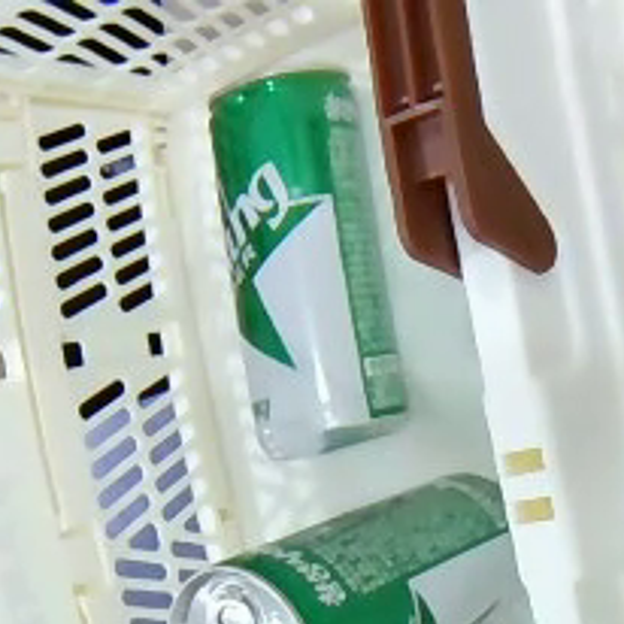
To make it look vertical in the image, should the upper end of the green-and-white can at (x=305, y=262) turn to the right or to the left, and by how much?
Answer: turn it 10° to the right
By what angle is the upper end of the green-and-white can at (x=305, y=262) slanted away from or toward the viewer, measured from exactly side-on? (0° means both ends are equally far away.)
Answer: 6° away from the viewer
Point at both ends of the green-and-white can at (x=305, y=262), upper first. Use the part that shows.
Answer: (x=276, y=76) and (x=340, y=448)
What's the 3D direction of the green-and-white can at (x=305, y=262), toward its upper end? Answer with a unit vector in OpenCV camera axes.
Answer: x=-0.20, y=-0.98, z=0.06
